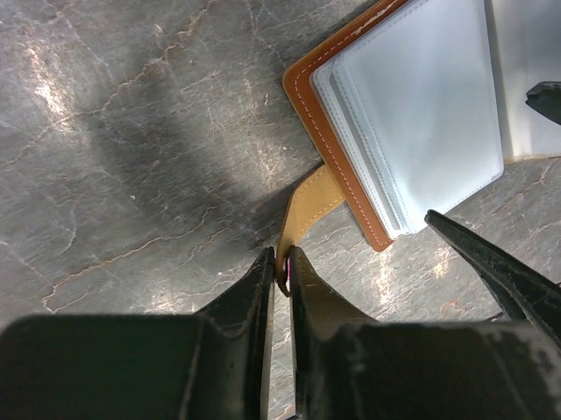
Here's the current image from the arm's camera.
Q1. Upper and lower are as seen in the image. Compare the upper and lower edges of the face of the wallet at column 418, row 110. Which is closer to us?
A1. The upper edge

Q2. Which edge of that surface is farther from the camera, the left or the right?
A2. The right edge

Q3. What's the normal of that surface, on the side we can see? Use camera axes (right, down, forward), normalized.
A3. [0.30, 0.49, -0.82]

